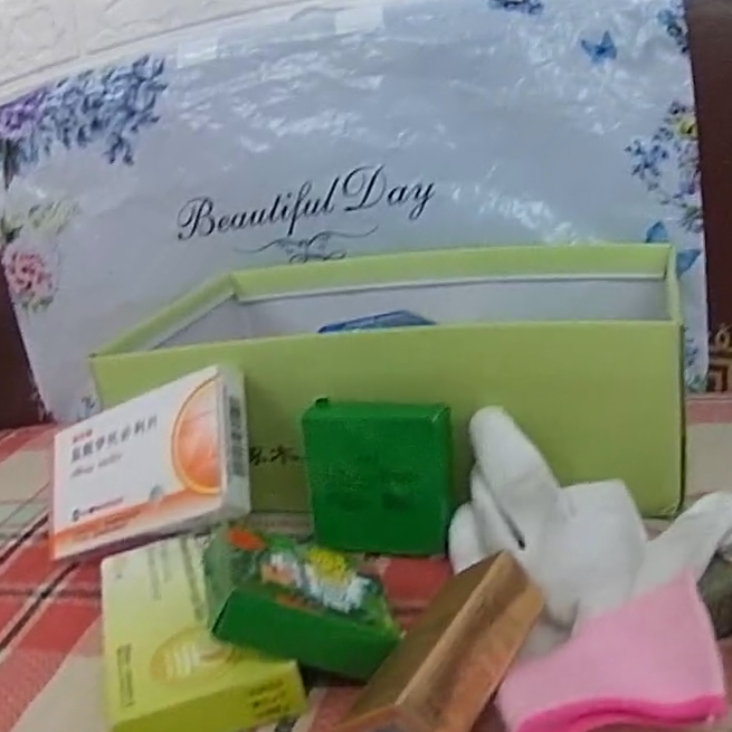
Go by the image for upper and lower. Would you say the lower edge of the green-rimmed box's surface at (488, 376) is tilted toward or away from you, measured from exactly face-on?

Away

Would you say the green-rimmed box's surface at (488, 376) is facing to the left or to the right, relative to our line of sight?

Left

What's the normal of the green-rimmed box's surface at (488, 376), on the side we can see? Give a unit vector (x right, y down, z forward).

[-0.31, 0.37, -0.88]

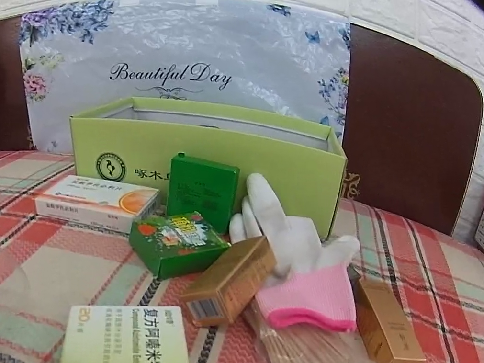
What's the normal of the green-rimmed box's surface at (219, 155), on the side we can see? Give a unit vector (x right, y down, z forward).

[-0.17, 0.34, -0.92]

